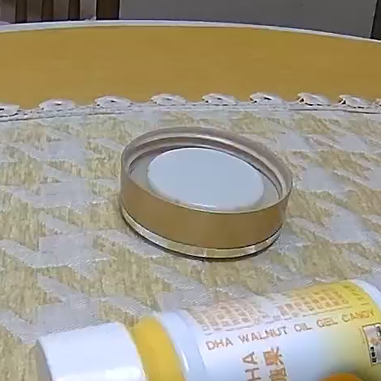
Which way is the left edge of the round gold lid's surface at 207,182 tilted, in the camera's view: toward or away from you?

Toward

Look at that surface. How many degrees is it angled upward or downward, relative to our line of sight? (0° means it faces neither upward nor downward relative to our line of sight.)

57° up

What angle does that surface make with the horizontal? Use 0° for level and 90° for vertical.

3°

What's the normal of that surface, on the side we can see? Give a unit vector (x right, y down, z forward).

[0.12, -0.82, -0.55]

